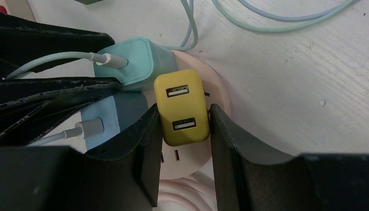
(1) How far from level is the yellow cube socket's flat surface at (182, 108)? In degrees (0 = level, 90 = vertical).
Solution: 24 deg
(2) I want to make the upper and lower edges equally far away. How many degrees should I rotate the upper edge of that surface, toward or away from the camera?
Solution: 0 deg
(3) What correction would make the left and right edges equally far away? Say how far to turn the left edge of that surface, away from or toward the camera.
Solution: turn it toward the camera by 5 deg
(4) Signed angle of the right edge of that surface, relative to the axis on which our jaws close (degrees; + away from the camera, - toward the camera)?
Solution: -3
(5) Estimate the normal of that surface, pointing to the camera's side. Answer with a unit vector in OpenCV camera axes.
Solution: x=-0.07, y=-0.02, z=-1.00
